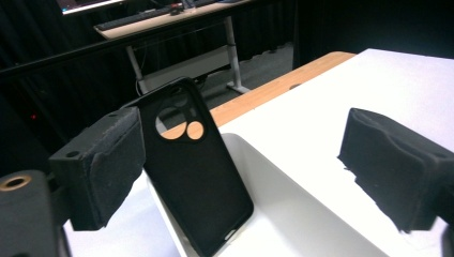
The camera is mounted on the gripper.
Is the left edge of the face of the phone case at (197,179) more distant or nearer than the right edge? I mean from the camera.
nearer
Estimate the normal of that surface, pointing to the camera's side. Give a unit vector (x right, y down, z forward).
[0.55, 0.00, -0.84]
